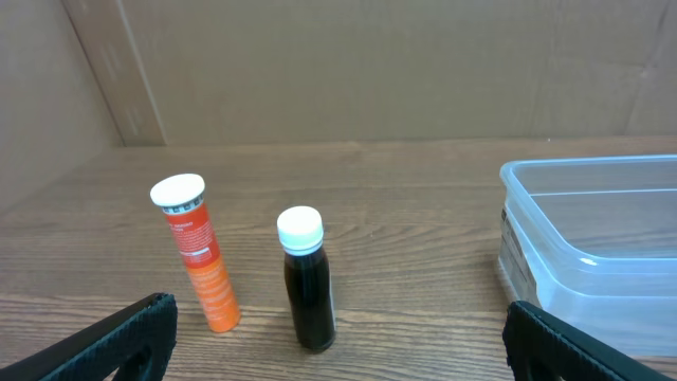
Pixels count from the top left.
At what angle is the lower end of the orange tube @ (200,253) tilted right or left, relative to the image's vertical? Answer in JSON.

{"direction": "right", "degrees": 20}

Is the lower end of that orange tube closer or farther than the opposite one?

farther

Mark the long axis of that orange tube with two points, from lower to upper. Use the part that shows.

(229,331) and (172,176)

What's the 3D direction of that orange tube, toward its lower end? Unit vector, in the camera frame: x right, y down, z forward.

[0.06, 0.85, 0.53]

